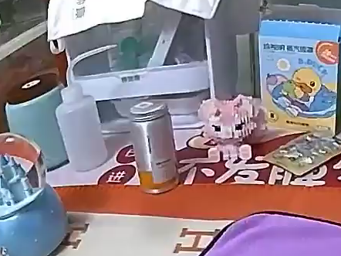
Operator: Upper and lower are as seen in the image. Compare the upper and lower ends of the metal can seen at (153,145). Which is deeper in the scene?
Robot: lower
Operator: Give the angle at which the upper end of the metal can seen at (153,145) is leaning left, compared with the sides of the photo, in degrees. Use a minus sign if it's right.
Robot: 8
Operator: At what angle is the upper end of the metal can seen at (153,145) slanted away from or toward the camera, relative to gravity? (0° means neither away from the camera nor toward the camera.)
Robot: away by 7°
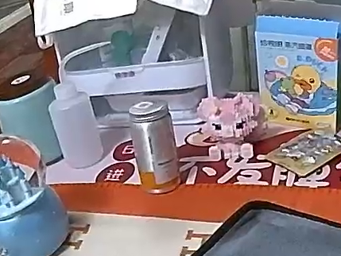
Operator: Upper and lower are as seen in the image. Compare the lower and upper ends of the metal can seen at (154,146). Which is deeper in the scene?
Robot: lower
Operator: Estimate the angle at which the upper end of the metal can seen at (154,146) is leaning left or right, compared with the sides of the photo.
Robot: left by 11°
